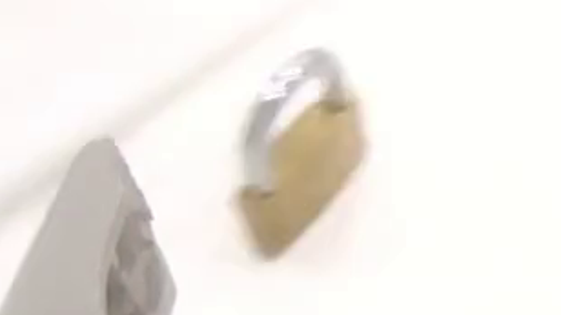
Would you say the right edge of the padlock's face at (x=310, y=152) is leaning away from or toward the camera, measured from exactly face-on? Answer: away
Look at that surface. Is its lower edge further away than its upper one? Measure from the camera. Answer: yes
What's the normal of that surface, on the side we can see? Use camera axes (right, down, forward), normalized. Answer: x=0.75, y=0.48, z=-0.46
